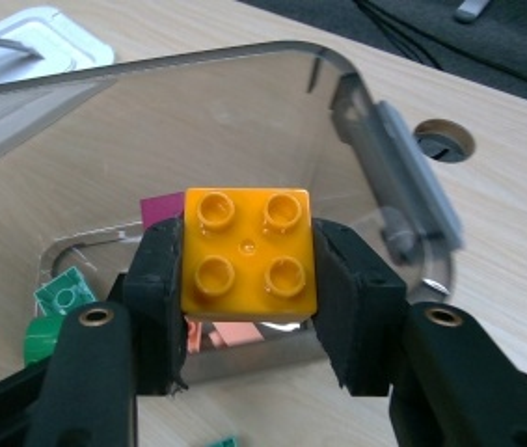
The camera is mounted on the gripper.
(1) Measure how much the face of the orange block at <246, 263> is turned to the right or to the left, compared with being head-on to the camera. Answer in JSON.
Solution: {"direction": "right", "degrees": 1}
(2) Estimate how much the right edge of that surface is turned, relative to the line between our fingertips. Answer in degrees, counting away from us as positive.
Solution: -4
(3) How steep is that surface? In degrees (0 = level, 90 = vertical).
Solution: 9 deg
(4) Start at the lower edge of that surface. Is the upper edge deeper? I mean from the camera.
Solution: yes
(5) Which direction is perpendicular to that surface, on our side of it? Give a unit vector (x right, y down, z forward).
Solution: x=0.06, y=-0.37, z=-0.93
